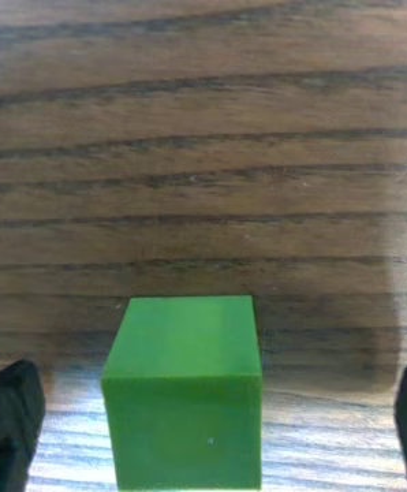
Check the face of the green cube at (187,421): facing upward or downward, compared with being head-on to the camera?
Downward.
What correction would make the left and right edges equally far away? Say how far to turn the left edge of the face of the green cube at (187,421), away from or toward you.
Turn it 3 degrees toward me.
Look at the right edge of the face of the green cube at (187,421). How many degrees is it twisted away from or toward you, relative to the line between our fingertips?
2 degrees away from me.
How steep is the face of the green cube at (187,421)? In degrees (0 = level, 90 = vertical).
3 degrees.
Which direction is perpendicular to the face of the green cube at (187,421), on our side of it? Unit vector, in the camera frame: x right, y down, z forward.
[-0.01, 0.31, -0.95]
